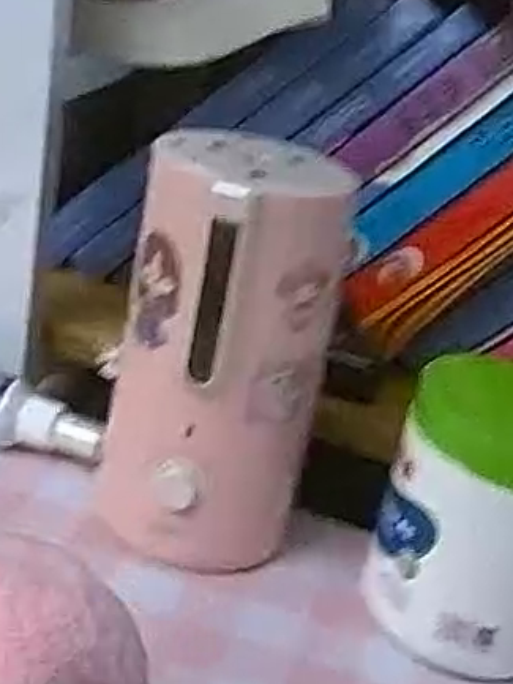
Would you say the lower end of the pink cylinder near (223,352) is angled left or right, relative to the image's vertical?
left
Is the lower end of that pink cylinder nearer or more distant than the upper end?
more distant
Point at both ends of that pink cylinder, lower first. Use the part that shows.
(182,569) and (255,135)
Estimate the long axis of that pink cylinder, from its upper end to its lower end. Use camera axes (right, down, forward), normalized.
[-0.17, 0.92, 0.35]
